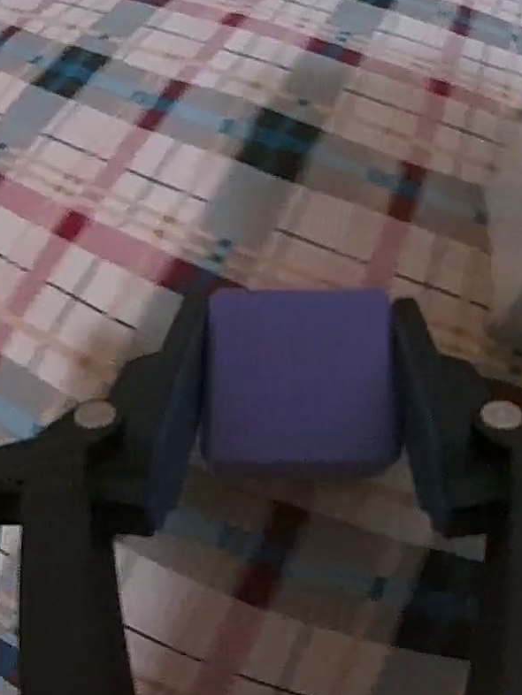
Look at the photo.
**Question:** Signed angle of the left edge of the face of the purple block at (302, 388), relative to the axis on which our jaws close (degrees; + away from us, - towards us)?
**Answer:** 2

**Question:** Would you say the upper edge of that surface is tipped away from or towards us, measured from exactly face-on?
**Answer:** away from us

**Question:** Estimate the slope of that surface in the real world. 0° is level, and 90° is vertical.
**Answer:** 10 degrees

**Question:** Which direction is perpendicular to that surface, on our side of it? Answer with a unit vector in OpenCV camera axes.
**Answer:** (-0.09, -0.24, -0.97)

